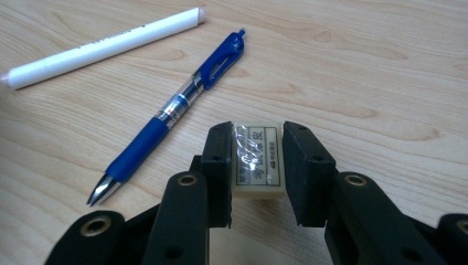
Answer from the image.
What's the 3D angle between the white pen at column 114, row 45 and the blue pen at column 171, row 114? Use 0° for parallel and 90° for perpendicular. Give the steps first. Ends: right column 204, row 14; left column 2, row 83
Axis, left to right (right, down, forward): [0.89, -0.41, 0.21]
Other ends: upper column 246, row 32; lower column 88, row 205
Other axis, lower to upper: [0.53, -0.73, 0.43]
Result: 31°
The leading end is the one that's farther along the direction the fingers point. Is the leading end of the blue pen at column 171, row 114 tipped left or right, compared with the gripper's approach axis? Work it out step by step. Ends: upper column 246, row 32; lower column 88, row 205
Axis, lower to upper (right, down, forward): [0.53, -0.73, 0.43]
Fingers: [-0.01, -0.30, 0.96]
Result: Right
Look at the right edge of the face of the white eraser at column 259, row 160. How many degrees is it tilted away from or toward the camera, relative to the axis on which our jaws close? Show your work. Normal (right, down, forward): [0.01, -0.53, -0.85]
Line between the fingertips: [1.00, 0.01, 0.01]
Result: 0°
